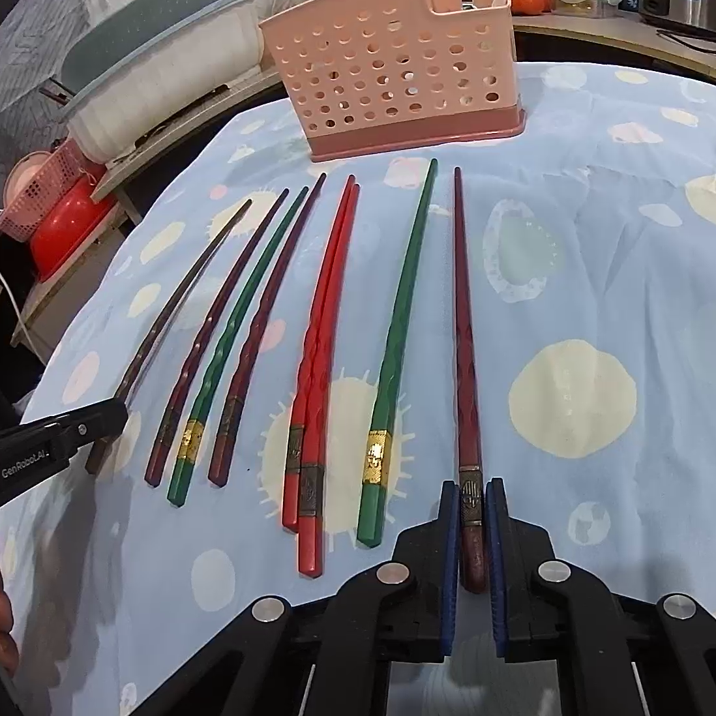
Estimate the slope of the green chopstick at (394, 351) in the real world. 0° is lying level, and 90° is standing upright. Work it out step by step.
Ends: lower (367, 546); upper (435, 159)
Axis, upper to lower (right, down, forward): [-0.18, 0.81, -0.55]
Up: [-0.36, -0.58, -0.73]
Result: 0 degrees
